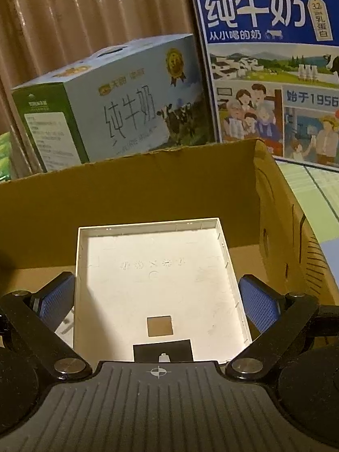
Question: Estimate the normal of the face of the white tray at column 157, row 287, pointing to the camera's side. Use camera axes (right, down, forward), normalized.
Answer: [0.04, -0.60, -0.80]

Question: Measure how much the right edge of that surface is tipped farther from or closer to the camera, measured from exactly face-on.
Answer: Farther by 1°.

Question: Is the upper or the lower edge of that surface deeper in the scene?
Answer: Upper.

